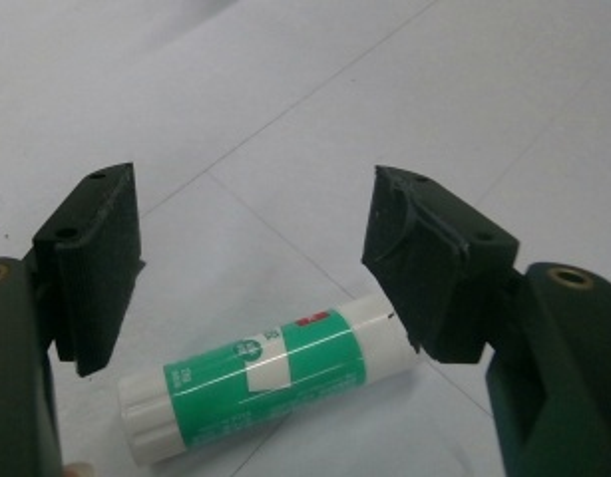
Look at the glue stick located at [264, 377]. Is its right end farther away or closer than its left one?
farther away
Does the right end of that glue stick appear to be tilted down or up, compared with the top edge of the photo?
up
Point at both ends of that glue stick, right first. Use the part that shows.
[402, 323] and [124, 430]
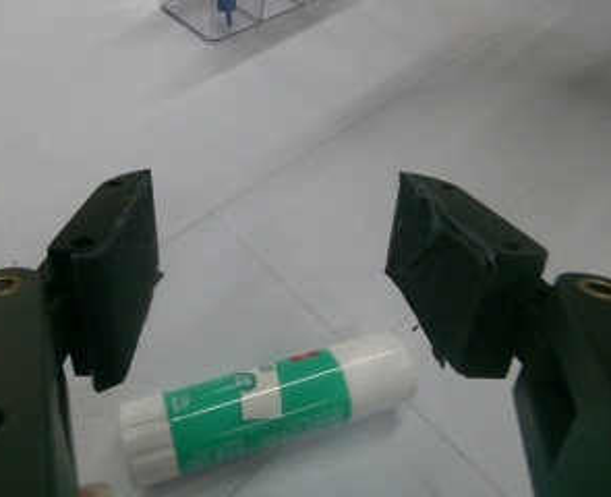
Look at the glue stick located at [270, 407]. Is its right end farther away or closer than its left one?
farther away
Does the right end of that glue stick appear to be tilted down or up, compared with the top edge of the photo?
up
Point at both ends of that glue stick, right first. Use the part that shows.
[411, 360] and [124, 454]
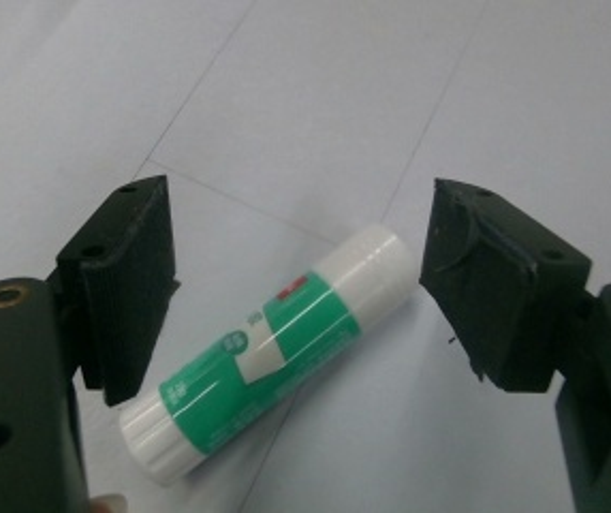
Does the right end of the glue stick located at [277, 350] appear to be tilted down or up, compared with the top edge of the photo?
up
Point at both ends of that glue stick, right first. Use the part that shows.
[407, 247] and [136, 460]
